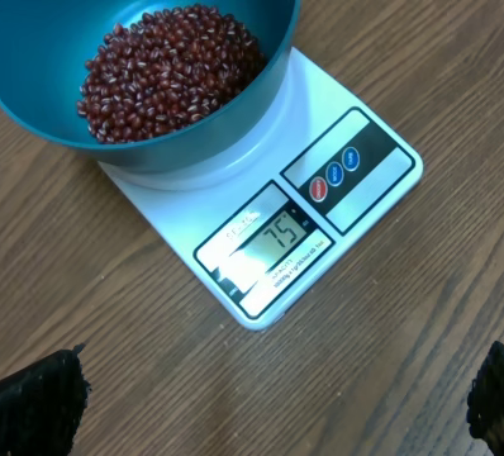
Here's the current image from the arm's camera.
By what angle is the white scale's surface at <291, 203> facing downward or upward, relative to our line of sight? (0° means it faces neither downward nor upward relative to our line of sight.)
17 deg up
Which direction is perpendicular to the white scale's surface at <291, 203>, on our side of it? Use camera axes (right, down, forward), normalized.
x=-0.10, y=-0.23, z=-0.97
